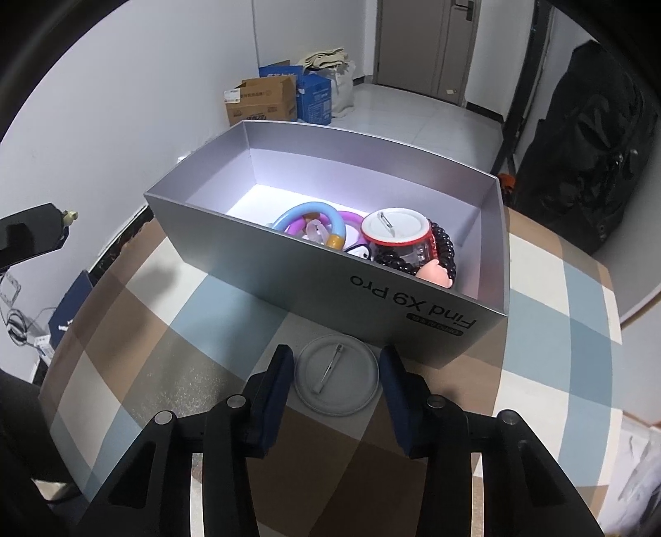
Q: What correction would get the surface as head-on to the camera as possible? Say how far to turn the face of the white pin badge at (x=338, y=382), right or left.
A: Turn it 2 degrees left
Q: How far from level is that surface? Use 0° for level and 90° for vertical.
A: 1 degree
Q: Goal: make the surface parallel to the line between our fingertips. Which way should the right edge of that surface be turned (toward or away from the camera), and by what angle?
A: Turn it 1 degree toward the camera
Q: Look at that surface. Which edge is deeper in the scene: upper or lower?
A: Upper
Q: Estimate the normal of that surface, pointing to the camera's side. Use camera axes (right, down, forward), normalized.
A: x=0.00, y=-0.57, z=-0.82
